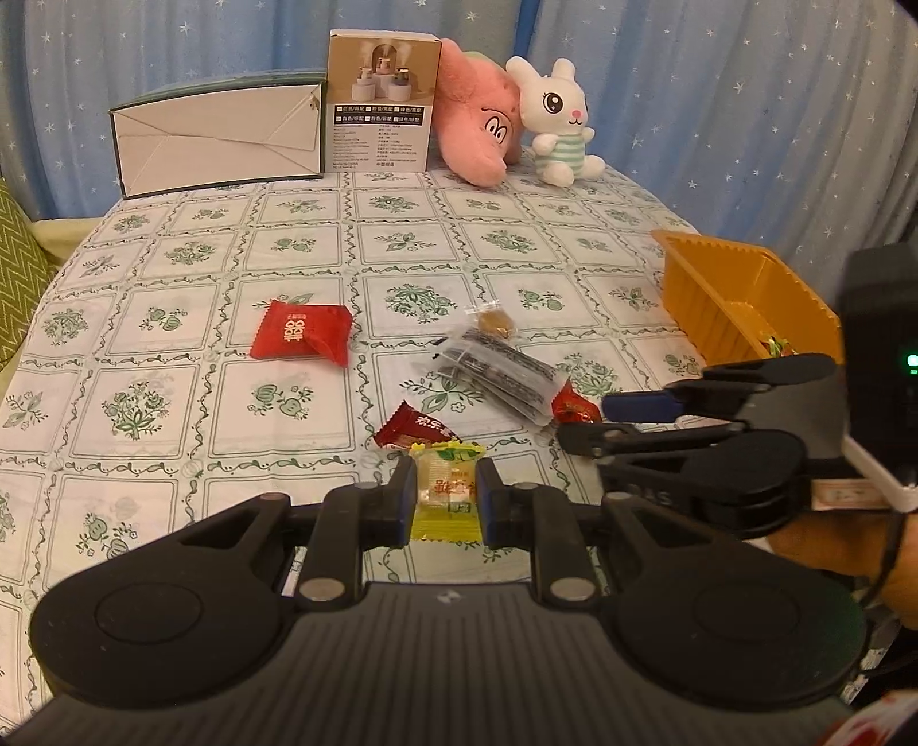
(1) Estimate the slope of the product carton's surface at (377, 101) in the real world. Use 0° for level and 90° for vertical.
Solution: 87 degrees
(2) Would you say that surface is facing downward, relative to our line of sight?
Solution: yep
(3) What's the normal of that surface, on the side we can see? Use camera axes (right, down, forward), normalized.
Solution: x=0.25, y=0.70, z=-0.67
